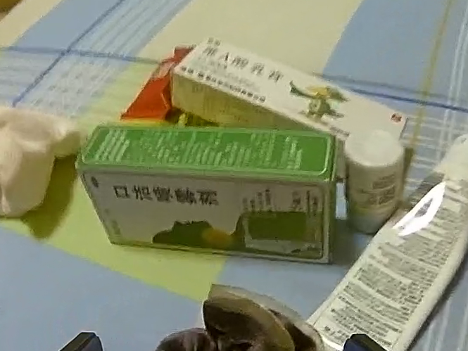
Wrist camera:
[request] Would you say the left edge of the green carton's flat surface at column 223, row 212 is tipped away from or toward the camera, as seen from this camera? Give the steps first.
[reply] Normal (right, down, forward): x=-0.21, y=0.68, z=-0.70
Result: Away from the camera.
